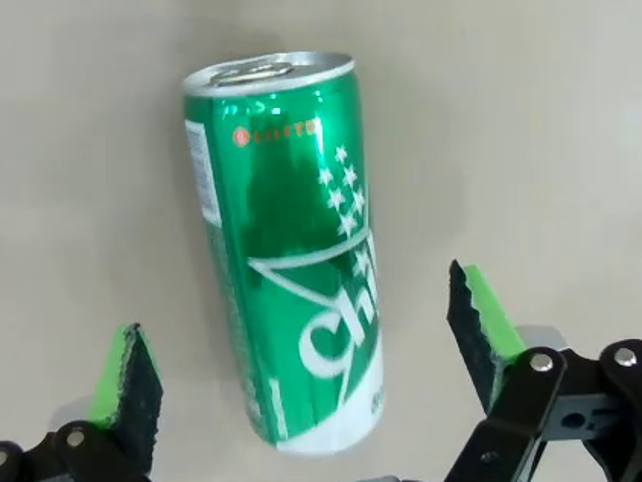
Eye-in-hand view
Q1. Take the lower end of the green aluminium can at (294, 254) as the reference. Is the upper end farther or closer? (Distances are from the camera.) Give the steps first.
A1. Ends: upper (256, 57); lower (332, 453)
Axis, lower to upper (right, down, forward): (-0.15, -0.88, -0.45)
Result: closer

